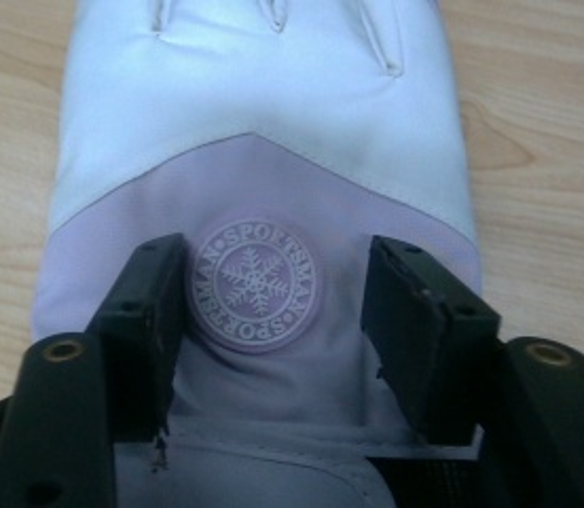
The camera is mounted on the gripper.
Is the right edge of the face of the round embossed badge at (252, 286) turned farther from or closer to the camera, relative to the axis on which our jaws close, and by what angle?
6° closer
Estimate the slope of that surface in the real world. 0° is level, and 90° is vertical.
15°
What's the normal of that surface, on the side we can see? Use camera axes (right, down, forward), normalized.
[0.04, -0.14, -0.99]
